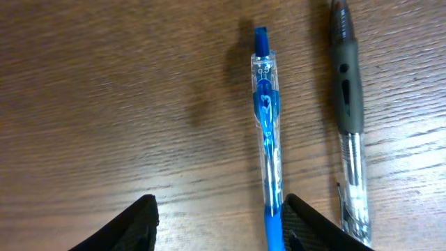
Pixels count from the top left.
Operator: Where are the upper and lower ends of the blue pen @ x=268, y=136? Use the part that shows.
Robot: x=261, y=27 and x=275, y=250
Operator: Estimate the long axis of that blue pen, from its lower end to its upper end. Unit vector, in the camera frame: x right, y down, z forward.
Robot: [-0.14, -0.91, -0.39]
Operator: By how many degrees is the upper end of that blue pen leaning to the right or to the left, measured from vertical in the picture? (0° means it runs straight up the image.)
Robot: To the left by 4 deg
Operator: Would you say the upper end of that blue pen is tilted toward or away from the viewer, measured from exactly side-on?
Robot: Toward the viewer
